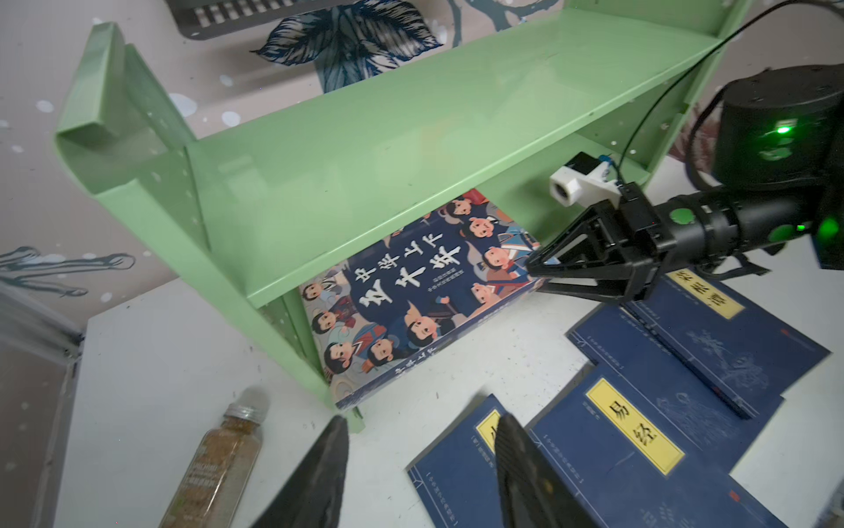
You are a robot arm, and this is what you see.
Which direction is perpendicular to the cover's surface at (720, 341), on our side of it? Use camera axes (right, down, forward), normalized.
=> (-0.13, -0.63, -0.77)
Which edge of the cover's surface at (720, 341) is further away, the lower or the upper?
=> Upper
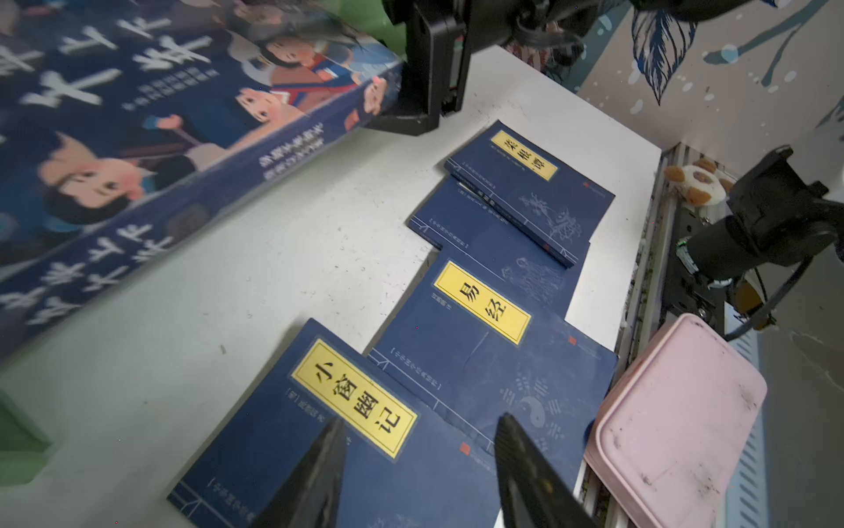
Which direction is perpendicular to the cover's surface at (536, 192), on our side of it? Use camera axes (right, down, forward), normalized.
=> (0.19, -0.49, -0.85)
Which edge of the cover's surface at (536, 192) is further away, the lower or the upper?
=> Upper
